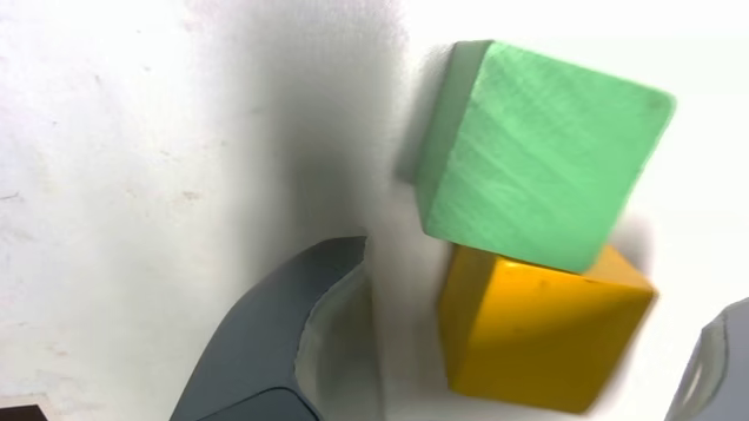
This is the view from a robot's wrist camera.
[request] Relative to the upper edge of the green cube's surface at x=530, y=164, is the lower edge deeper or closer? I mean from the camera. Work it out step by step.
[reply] Normal (right, down, forward): [0.00, 0.30, -0.95]
Result: Deeper
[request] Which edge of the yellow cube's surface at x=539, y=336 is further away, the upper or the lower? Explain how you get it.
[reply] Normal (right, down, forward): [-0.01, 0.31, -0.95]
Result: Lower
